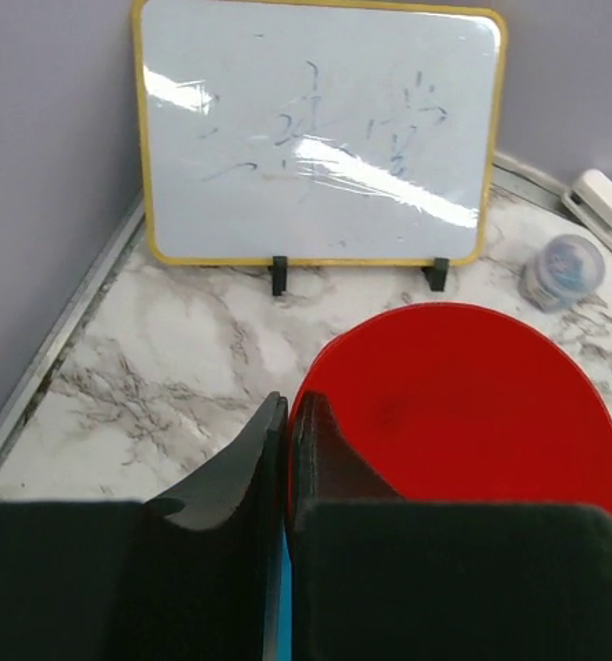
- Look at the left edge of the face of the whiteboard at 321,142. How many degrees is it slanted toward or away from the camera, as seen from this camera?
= Toward by 6°
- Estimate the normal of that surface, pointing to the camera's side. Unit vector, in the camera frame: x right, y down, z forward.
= (0.08, 0.30, -0.95)
